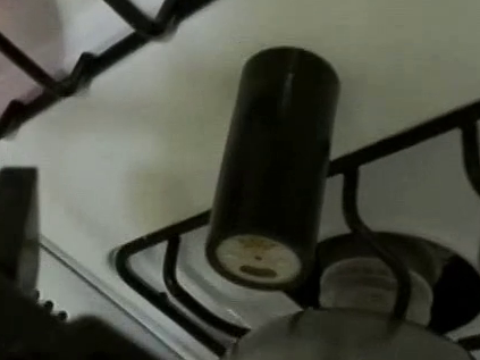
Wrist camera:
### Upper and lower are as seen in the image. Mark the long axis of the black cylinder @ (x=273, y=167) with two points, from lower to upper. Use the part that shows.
(x=253, y=288) and (x=293, y=47)

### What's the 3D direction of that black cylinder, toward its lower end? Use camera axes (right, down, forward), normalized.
[-0.16, 0.80, -0.58]

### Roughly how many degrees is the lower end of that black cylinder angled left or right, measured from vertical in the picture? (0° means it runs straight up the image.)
Left by 10 degrees

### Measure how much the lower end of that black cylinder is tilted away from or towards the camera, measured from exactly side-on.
Towards the camera by 37 degrees

